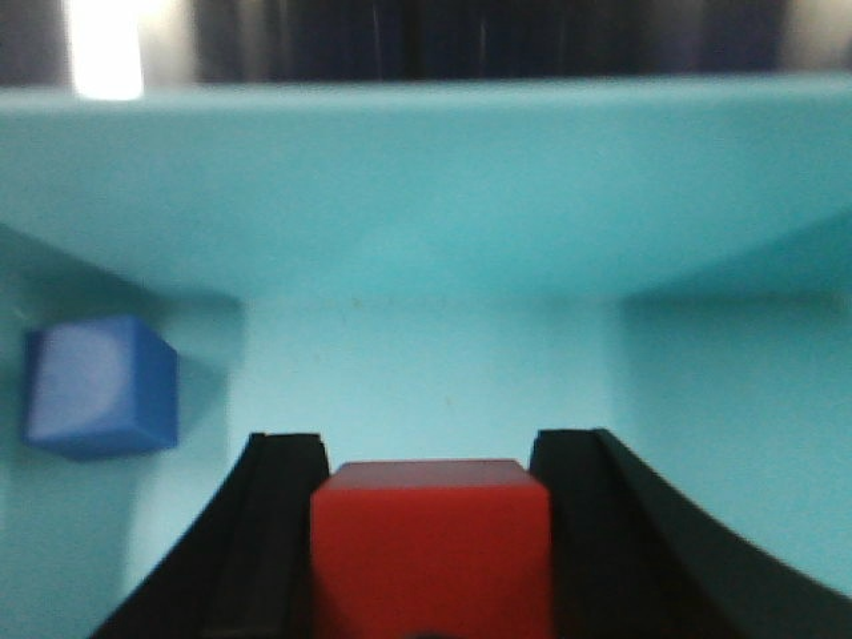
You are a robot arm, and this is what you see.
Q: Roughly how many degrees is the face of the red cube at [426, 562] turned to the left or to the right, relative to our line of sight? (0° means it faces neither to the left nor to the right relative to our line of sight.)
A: to the right by 2 degrees
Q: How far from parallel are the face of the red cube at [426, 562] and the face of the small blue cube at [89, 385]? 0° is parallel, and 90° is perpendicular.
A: 20 degrees
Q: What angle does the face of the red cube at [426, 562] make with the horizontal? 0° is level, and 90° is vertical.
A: 20 degrees
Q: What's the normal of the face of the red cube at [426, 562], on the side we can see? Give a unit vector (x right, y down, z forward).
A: x=0.03, y=0.00, z=-1.00
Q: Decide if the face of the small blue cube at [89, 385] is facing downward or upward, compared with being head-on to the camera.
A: upward
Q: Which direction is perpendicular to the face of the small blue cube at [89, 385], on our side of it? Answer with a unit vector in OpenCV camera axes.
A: x=-0.02, y=-0.34, z=-0.94
